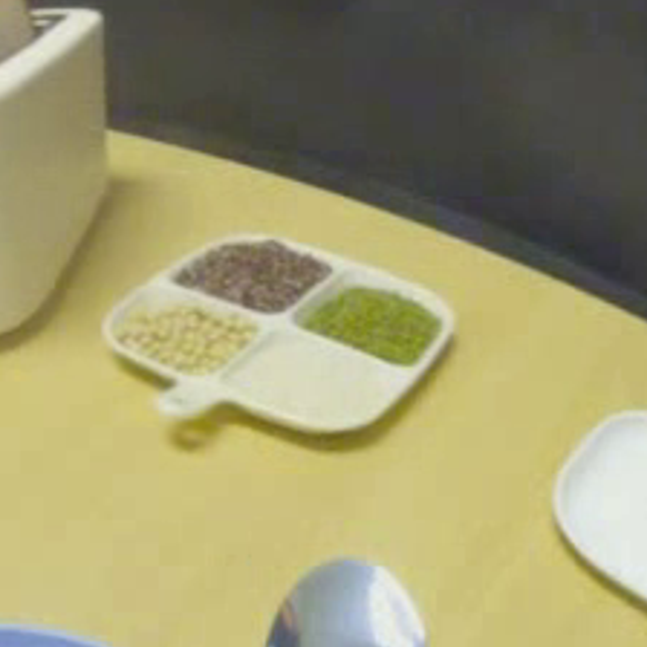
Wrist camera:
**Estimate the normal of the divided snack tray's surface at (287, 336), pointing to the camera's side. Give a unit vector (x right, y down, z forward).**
x=0.14, y=-0.79, z=-0.59

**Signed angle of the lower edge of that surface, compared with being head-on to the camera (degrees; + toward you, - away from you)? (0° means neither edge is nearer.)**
52

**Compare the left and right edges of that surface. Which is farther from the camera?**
Right

